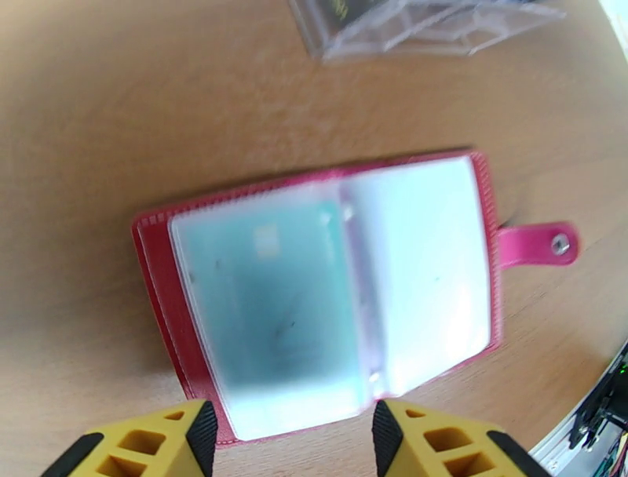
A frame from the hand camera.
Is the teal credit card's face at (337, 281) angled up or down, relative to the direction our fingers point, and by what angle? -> 24° up
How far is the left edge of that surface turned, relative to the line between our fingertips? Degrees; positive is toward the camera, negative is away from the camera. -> 14
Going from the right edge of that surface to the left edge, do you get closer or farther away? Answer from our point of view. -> closer
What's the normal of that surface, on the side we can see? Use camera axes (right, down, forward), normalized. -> (0.30, 0.04, -0.95)
